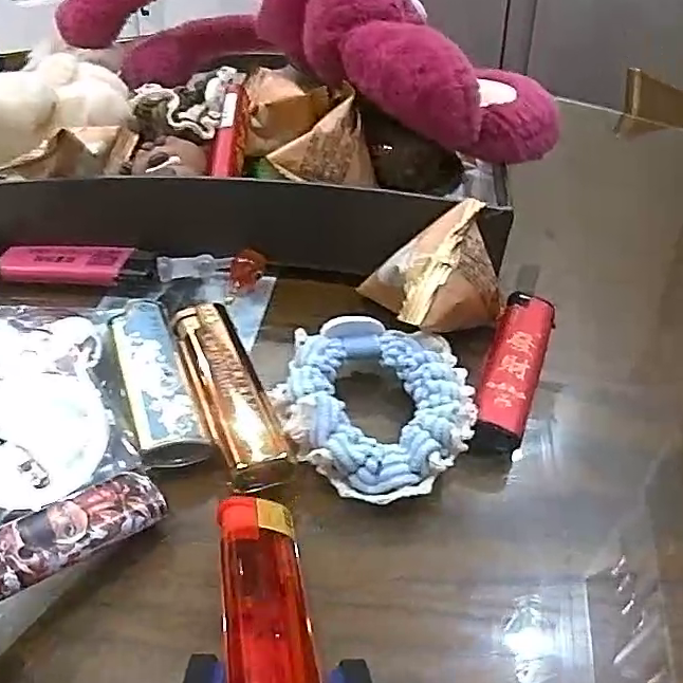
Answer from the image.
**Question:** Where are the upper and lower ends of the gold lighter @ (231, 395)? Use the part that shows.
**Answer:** (191, 302) and (271, 489)

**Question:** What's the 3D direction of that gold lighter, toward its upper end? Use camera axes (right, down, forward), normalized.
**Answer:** [-0.39, -0.63, 0.67]

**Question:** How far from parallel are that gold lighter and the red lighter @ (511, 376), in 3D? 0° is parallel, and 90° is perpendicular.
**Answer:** 44°

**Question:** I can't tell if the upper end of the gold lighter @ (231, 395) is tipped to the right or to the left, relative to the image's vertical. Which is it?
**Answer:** left

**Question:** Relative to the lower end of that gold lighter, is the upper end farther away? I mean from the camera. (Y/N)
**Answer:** Y

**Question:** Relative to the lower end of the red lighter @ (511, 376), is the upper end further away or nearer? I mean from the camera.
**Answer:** further away

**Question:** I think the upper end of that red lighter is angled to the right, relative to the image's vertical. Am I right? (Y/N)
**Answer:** Y

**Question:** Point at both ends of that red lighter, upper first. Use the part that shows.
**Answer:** (532, 295) and (488, 458)

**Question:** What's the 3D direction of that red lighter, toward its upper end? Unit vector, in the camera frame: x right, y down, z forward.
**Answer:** [0.35, -0.60, 0.72]

